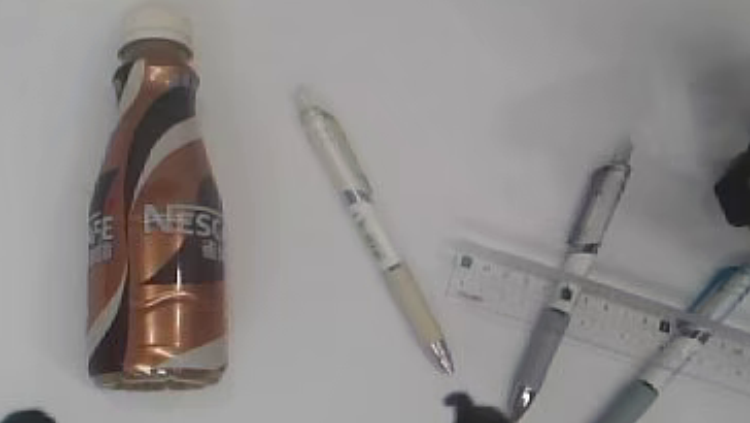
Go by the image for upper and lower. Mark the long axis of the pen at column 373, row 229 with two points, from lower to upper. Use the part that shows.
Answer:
column 448, row 374 and column 300, row 88
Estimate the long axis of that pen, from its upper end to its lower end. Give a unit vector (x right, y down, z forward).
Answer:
(0.46, 0.89, -0.06)
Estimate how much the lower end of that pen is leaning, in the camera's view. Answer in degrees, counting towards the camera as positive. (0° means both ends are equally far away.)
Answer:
3
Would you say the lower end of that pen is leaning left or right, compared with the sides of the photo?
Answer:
right
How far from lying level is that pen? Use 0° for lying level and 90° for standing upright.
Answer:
1 degree
